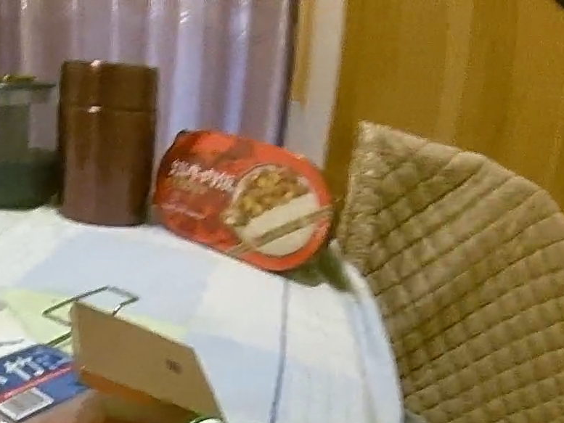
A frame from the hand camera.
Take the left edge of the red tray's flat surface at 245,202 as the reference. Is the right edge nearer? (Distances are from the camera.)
Yes
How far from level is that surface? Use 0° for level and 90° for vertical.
74°
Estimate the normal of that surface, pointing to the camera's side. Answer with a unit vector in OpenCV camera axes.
(-0.35, -0.17, -0.92)
